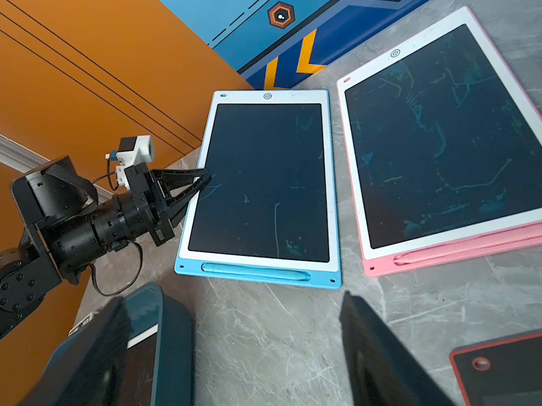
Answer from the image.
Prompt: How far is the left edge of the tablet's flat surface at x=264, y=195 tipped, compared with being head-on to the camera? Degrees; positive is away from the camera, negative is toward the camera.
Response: 4

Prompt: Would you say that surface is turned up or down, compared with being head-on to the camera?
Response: up

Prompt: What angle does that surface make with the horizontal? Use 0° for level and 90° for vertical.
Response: 37 degrees

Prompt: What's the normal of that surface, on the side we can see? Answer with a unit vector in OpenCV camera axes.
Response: [-0.05, -0.44, -0.90]

